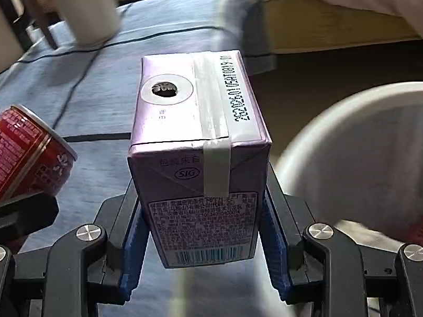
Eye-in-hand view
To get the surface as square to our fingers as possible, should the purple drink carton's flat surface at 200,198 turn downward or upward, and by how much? turn it 19 deg upward
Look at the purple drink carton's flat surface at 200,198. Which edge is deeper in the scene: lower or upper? the lower edge
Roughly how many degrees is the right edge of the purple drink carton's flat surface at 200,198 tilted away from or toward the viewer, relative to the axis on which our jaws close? 3 deg away from the viewer
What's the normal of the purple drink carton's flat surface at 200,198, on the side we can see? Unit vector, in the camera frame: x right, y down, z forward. x=0.09, y=0.71, z=-0.70
